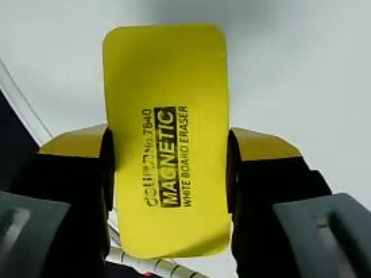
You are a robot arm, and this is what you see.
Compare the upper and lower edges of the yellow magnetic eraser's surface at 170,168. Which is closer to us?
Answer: the upper edge
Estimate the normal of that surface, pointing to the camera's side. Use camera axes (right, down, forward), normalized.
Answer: x=0.11, y=0.27, z=-0.96
